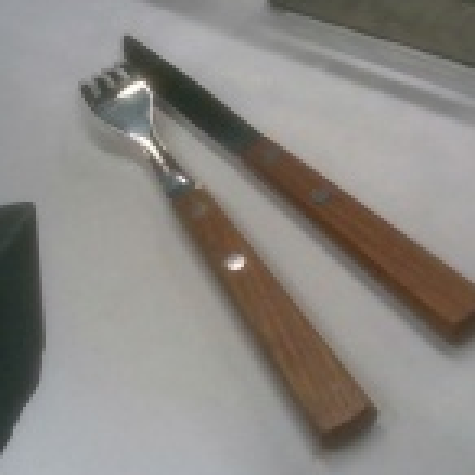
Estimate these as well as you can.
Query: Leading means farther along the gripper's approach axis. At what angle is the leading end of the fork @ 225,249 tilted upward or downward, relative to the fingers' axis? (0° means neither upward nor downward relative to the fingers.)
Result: 22 degrees upward
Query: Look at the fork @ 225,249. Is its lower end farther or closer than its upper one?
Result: closer
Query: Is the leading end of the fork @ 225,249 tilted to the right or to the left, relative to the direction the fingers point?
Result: to the left
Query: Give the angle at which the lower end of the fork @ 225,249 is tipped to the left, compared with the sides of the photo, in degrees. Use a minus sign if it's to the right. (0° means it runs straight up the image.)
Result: -35
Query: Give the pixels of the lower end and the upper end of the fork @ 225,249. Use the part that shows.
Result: 355,435 and 100,70
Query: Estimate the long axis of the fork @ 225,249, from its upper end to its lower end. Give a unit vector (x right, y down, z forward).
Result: x=0.45, y=0.62, z=-0.64
